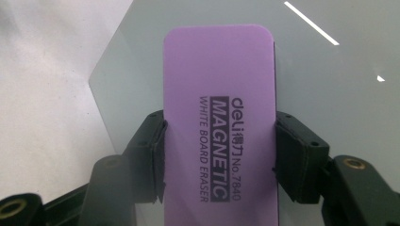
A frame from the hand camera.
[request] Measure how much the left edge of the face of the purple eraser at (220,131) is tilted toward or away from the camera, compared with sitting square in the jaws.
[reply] 6° away
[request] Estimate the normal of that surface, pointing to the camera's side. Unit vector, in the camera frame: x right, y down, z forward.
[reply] x=-0.10, y=-0.03, z=-0.99
